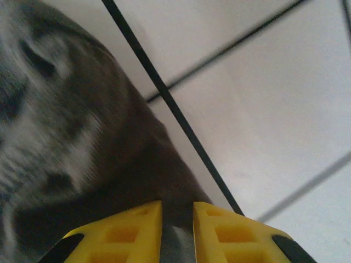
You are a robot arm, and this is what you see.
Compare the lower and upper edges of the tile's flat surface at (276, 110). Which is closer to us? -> Upper.
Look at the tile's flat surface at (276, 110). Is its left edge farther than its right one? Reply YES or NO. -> NO
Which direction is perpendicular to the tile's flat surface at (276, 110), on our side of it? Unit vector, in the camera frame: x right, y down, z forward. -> [0.23, 0.26, -0.94]
